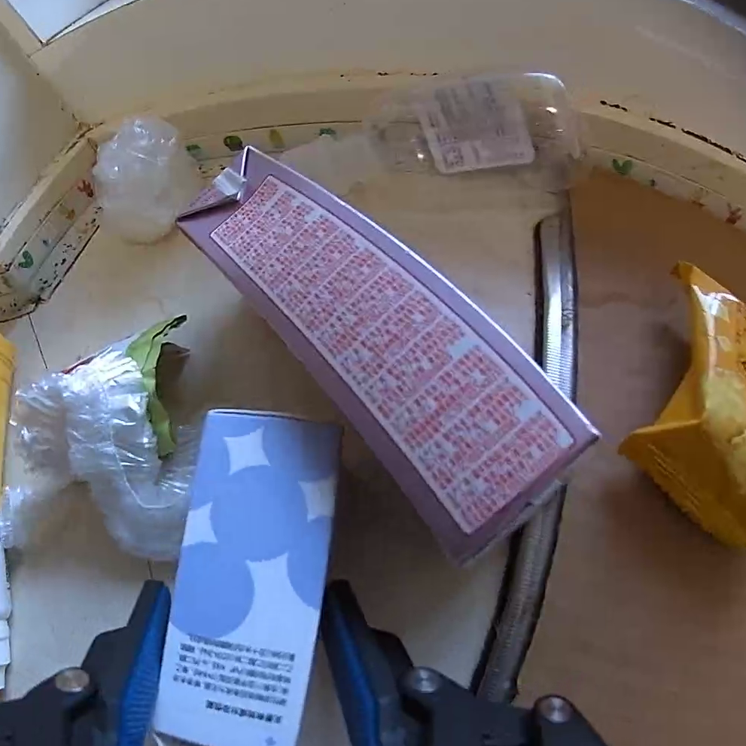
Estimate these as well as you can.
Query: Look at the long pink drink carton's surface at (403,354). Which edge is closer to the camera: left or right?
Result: The right edge
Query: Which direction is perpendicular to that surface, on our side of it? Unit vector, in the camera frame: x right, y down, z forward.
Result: [-0.36, -0.30, -0.88]
